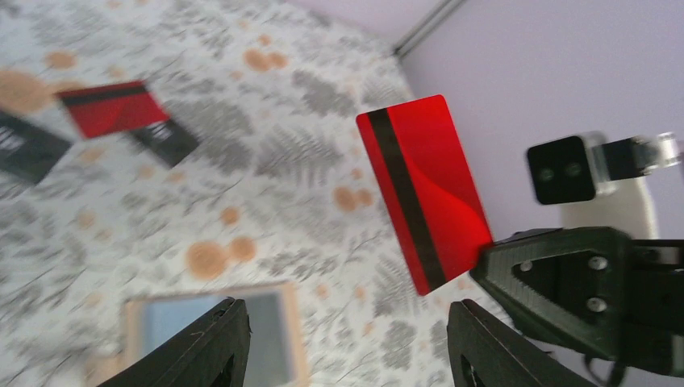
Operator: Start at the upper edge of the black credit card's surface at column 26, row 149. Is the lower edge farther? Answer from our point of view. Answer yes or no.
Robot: No.
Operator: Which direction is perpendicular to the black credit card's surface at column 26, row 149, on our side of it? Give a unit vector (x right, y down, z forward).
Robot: x=0.60, y=-0.42, z=-0.69
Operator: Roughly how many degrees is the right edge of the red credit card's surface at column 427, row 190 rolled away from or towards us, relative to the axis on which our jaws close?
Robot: 19 deg away.
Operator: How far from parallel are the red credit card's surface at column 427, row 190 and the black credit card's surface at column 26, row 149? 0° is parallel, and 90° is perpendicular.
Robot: 29 deg.
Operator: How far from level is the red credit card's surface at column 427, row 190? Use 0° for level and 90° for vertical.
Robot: 29 deg.
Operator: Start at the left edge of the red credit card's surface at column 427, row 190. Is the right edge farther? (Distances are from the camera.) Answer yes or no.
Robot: Yes.
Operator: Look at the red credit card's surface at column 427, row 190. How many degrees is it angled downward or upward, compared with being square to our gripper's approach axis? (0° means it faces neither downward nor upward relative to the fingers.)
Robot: 31 deg up.
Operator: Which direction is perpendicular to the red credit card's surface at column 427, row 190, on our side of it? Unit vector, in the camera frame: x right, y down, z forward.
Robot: x=0.30, y=-0.11, z=-0.95
